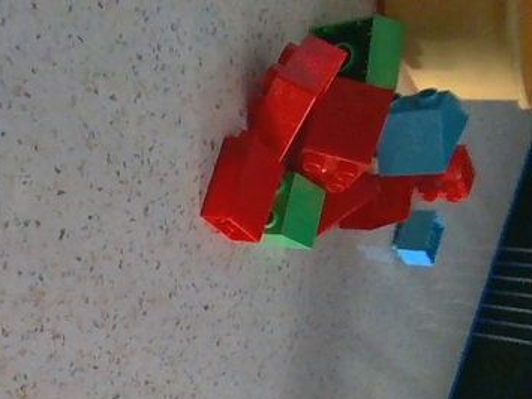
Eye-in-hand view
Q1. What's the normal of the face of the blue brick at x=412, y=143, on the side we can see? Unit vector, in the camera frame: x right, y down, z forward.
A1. x=-0.35, y=0.61, z=-0.71

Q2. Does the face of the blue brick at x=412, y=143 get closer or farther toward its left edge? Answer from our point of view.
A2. farther

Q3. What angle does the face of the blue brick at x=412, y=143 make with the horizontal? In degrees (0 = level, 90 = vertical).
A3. 86°

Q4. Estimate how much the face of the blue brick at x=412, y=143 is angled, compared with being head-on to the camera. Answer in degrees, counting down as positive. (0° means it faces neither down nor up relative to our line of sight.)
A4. 35

